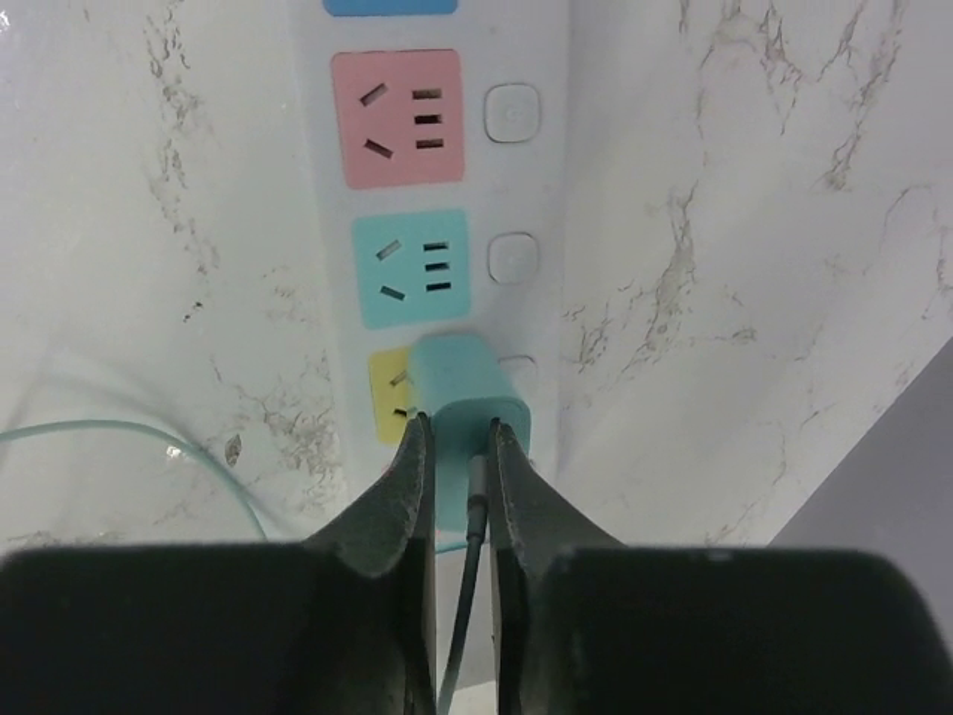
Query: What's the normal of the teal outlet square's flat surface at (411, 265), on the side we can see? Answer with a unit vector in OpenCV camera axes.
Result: x=0.28, y=0.40, z=-0.87
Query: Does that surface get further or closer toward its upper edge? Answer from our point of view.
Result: closer
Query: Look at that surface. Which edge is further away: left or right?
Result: right
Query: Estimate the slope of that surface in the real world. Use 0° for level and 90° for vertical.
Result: 1 degree
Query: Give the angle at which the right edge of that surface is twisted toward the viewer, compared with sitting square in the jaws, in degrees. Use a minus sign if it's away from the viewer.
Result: -16
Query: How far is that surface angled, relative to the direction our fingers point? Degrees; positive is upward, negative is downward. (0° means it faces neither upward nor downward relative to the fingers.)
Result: 25
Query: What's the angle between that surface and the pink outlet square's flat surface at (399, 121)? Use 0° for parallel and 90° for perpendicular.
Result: 1 degree
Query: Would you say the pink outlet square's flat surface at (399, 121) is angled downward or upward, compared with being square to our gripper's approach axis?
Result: up
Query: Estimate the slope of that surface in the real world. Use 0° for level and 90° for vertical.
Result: 2 degrees
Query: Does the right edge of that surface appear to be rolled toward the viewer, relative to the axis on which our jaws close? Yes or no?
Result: no
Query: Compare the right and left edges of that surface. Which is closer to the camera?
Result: left
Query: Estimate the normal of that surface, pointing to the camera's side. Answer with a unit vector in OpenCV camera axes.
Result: x=0.29, y=0.41, z=-0.86
